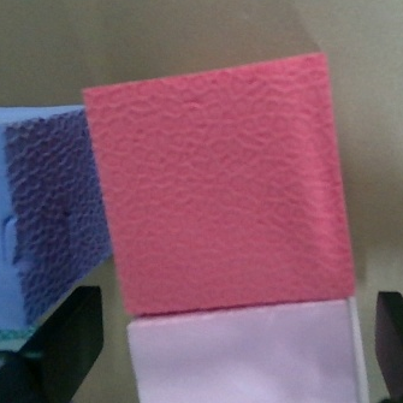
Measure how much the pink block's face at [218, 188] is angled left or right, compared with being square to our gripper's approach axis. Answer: 8° left.
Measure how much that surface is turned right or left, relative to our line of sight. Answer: 15° left.
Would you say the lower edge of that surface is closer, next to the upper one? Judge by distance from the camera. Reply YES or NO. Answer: NO
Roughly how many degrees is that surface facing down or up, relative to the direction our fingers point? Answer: 2° down.
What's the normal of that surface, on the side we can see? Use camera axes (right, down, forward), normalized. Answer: [-0.28, 0.26, -0.93]
